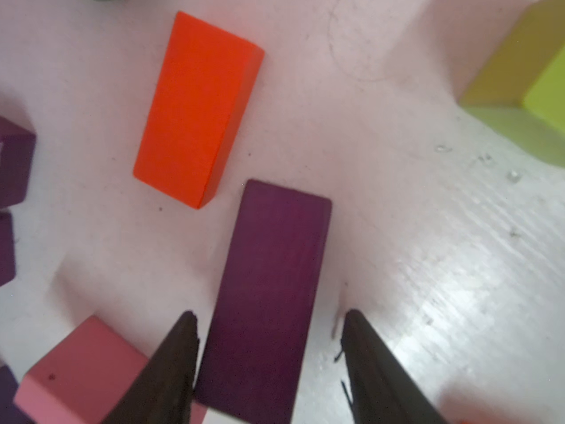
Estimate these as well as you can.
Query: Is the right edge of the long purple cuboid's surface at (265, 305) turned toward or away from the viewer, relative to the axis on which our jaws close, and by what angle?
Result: toward the viewer by 7 degrees
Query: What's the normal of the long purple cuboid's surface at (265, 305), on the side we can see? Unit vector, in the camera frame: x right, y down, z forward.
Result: x=-0.08, y=0.02, z=-1.00
